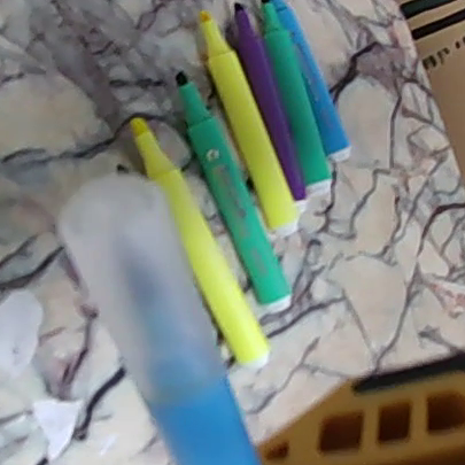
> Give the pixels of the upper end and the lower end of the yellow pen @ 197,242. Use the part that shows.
138,116 and 257,367
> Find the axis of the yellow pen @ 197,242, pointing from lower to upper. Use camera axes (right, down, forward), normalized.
[-0.42, -0.89, -0.18]
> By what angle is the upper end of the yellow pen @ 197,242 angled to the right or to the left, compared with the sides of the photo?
To the left by 25 degrees.
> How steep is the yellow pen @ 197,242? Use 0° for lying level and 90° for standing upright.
0 degrees.
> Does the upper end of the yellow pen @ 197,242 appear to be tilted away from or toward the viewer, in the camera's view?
Toward the viewer.
